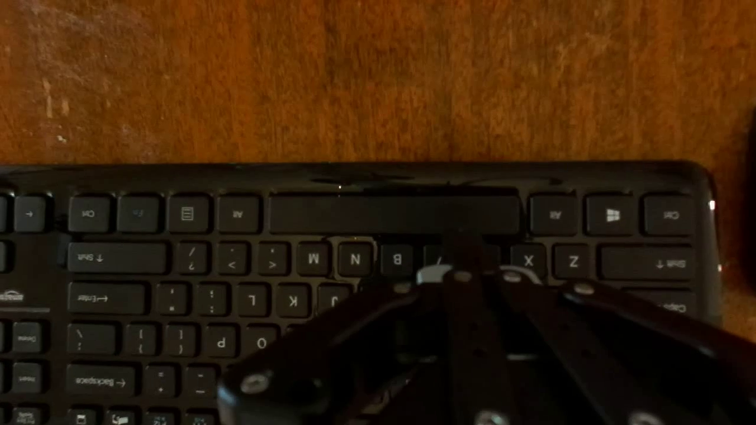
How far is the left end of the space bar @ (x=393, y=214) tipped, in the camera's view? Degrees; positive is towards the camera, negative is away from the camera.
-3
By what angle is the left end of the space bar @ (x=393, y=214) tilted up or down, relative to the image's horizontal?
down by 1°
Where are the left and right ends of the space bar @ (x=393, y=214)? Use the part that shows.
(x=270, y=217) and (x=519, y=211)
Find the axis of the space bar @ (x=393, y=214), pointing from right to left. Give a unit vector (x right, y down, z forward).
(-1.00, 0.02, 0.08)
